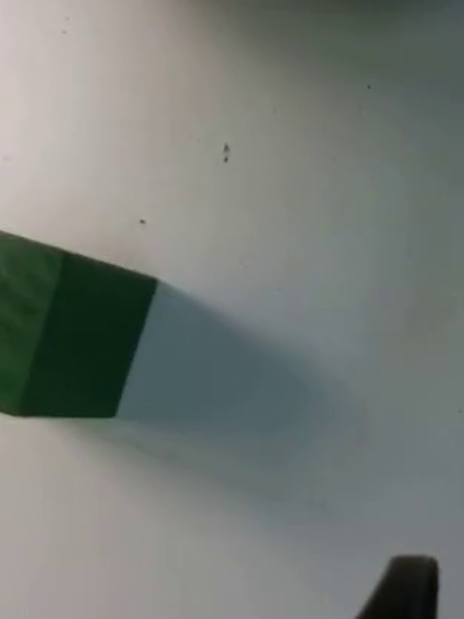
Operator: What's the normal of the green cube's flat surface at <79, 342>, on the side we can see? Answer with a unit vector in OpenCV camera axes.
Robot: x=0.86, y=0.27, z=-0.43
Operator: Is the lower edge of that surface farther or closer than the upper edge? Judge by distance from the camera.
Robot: farther
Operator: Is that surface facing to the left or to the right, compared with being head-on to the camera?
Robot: to the right
